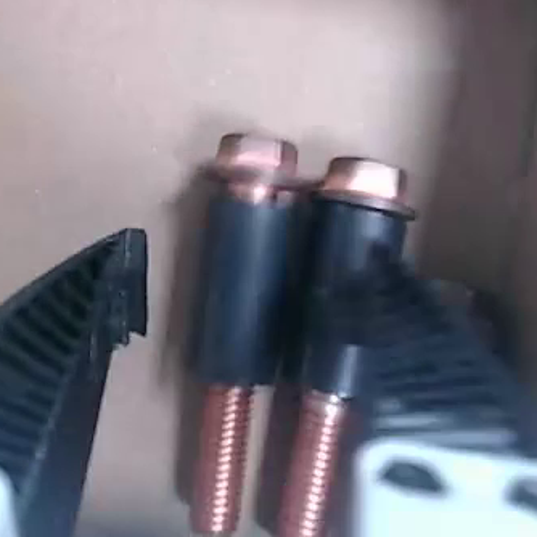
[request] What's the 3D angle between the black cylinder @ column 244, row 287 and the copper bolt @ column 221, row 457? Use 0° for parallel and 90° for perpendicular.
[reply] 6 degrees.
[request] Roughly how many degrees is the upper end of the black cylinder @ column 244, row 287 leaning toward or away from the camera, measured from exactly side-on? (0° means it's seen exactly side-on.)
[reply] Toward by 3 degrees.
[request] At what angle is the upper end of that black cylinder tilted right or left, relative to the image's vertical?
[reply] Right by 3 degrees.
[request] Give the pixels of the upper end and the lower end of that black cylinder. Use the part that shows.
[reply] column 249, row 194 and column 238, row 386
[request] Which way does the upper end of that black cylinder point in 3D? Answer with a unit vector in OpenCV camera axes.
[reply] (0.07, -1.00, -0.02)
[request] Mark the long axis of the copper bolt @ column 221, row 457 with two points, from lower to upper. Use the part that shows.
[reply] column 211, row 536 and column 230, row 384
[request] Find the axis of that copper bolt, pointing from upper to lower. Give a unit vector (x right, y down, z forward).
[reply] (-0.14, 0.99, 0.09)
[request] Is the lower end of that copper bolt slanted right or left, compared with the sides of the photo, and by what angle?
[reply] Left by 7 degrees.
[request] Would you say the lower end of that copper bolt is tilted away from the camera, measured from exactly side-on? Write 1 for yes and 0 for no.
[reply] 1
